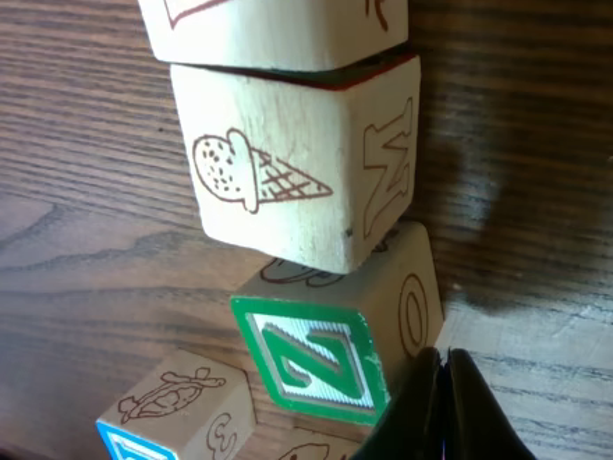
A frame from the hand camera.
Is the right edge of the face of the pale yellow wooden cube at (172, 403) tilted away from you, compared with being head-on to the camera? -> no
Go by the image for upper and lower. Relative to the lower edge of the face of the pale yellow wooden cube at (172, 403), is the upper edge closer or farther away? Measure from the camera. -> farther away
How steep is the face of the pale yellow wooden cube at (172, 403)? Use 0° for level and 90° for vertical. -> 90°
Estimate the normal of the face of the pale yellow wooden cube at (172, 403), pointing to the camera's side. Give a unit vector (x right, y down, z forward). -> (-0.07, -0.84, -0.54)
